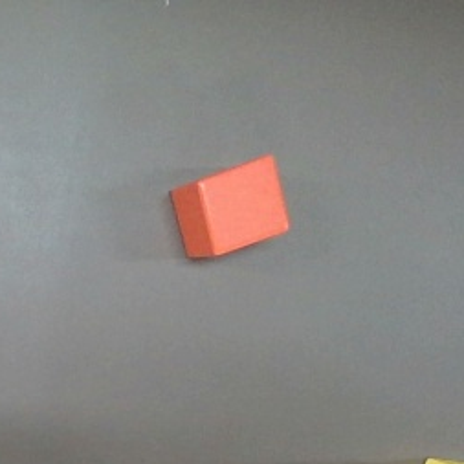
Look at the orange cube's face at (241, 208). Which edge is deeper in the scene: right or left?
The right edge
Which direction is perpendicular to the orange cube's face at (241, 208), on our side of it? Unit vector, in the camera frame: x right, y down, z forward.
(0.41, 0.00, -0.91)
